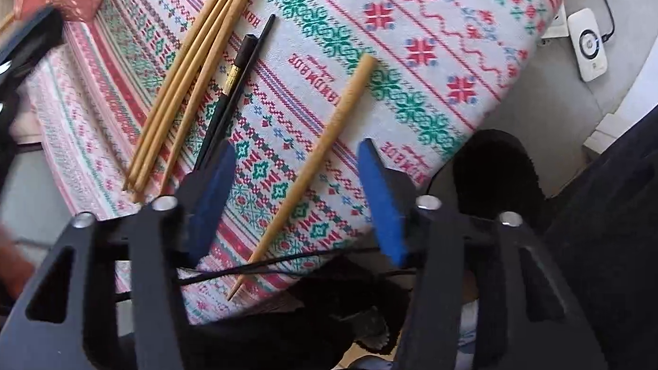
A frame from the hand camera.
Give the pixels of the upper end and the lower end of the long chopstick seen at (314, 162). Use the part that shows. (371, 56) and (251, 264)
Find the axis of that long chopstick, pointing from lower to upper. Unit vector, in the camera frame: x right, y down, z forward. (0.46, -0.74, -0.50)
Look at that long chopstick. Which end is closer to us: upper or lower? upper
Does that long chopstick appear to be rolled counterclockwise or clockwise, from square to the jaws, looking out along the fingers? clockwise
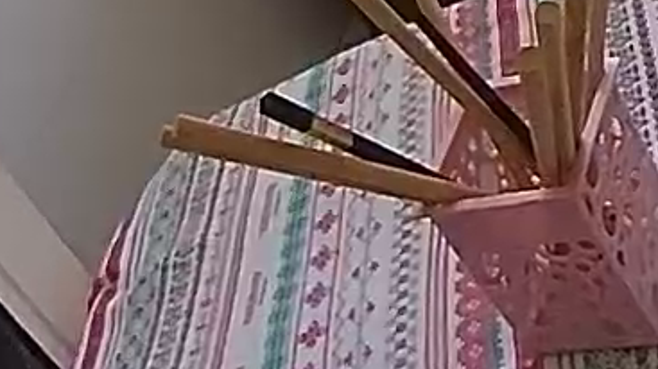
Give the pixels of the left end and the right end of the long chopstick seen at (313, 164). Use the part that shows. (162, 128) and (466, 197)
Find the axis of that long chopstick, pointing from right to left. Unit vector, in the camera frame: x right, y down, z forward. (-0.89, -0.17, -0.41)
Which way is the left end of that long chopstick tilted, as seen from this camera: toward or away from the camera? toward
